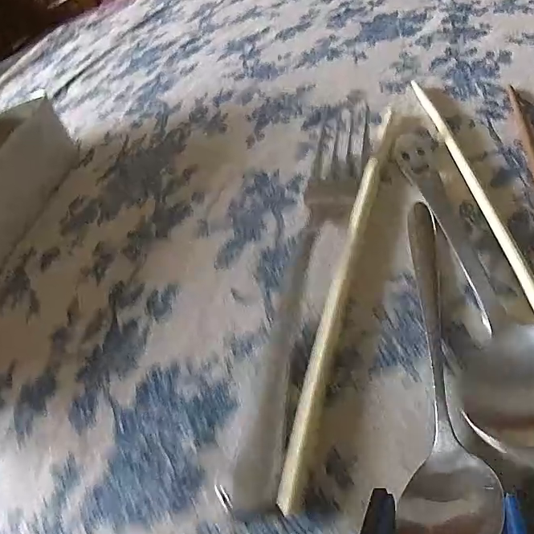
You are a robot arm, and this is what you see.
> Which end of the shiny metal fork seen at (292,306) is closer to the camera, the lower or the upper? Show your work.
Ends: lower (247,516); upper (357,103)
Axis, upper to lower (right, down, forward): [-0.25, 0.77, -0.59]
Result: Lower
